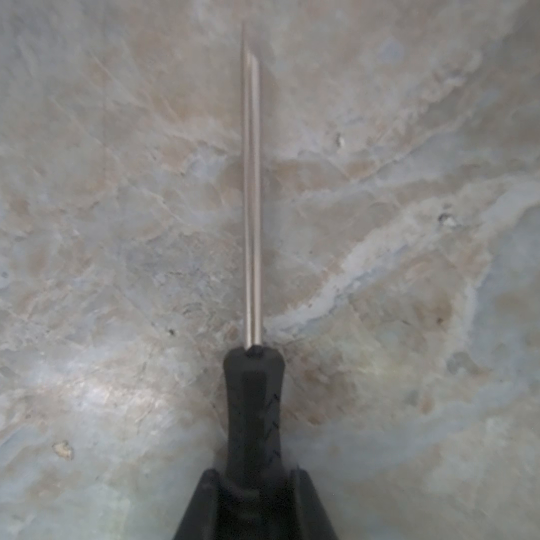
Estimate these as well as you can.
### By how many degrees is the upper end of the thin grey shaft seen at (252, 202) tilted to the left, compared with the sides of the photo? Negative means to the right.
1

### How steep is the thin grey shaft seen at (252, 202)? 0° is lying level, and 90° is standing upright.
1 degree.

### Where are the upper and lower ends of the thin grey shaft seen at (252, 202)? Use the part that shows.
(250, 24) and (254, 346)

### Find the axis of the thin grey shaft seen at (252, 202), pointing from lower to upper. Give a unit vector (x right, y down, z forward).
(-0.01, -1.00, -0.06)

